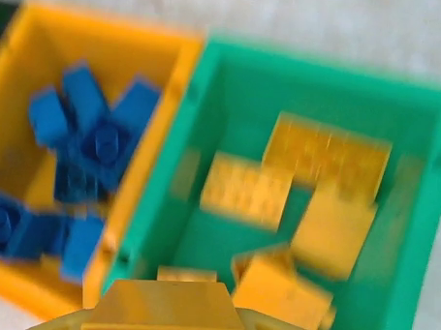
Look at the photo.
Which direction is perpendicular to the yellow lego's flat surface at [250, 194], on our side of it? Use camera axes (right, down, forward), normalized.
[-0.11, -0.19, -0.97]
